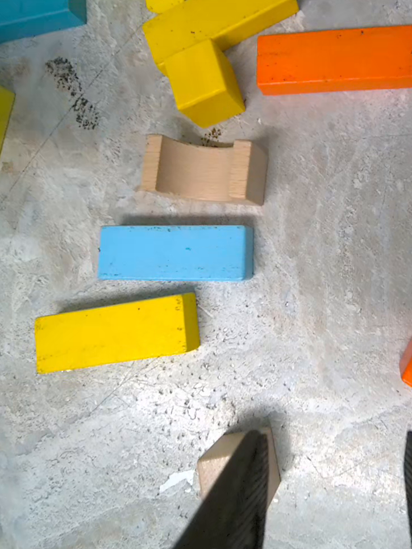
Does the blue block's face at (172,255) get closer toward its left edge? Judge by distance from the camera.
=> no
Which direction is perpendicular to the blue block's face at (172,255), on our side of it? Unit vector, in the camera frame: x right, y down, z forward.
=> [-0.39, 0.02, -0.92]
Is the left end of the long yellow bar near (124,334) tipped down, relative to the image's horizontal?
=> yes
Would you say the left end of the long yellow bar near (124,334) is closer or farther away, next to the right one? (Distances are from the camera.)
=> farther away
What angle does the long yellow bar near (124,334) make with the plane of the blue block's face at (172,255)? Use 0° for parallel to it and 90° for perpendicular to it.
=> 0 deg
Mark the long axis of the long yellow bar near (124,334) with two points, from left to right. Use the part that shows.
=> (35,350) and (197,321)
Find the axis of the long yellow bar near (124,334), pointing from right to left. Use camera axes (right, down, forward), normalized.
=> [-0.91, 0.15, 0.39]
